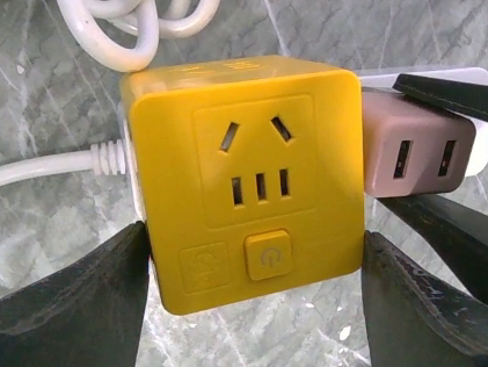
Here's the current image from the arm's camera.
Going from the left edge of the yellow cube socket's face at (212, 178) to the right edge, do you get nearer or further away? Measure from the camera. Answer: Further away.
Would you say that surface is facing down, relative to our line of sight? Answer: Yes.
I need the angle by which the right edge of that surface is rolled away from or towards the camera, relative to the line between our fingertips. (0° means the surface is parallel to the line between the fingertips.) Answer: 19 degrees away from the camera.
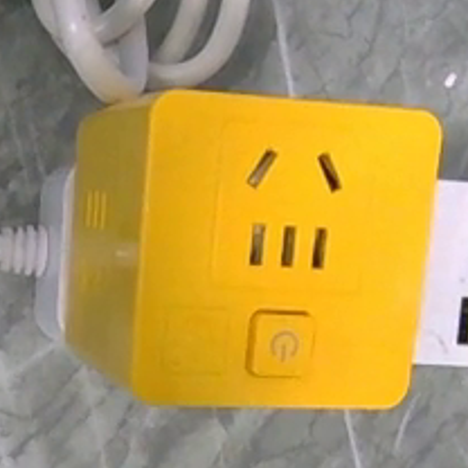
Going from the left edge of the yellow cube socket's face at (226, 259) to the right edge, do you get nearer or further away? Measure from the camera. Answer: Further away.
